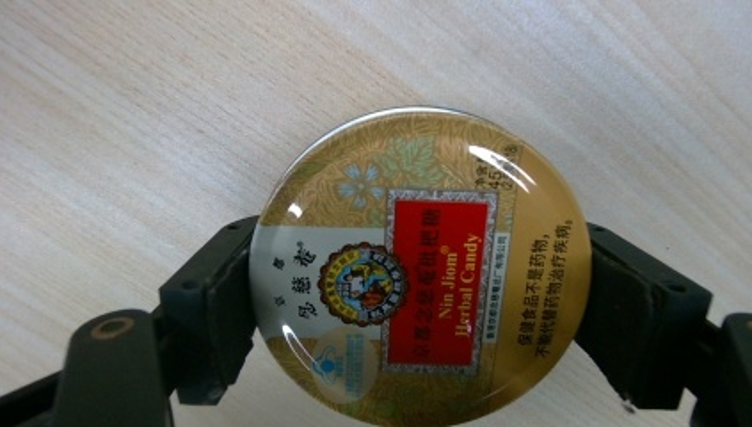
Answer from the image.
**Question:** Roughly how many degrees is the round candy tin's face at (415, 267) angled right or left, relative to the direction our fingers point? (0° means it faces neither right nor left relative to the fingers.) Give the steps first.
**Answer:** Normal (right, down, forward): [-0.01, 0.21, -0.98]
Fingers: [-0.01, -0.31, 0.95]
Result: 1 degree left.

